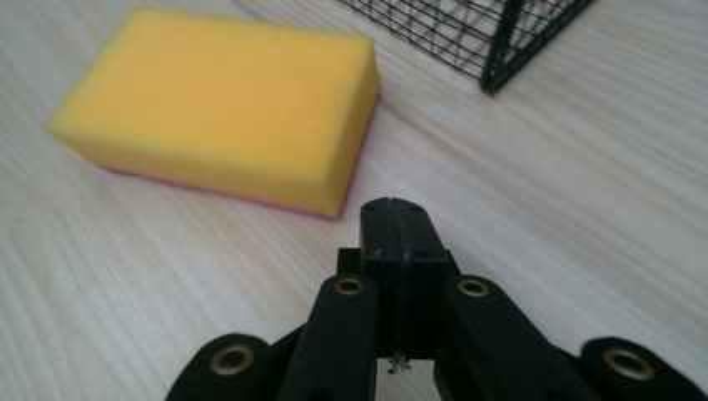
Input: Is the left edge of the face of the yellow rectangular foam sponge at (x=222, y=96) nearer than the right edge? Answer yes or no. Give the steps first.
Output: Normal (right, down, forward): x=-0.07, y=-0.42, z=-0.90
Result: No.
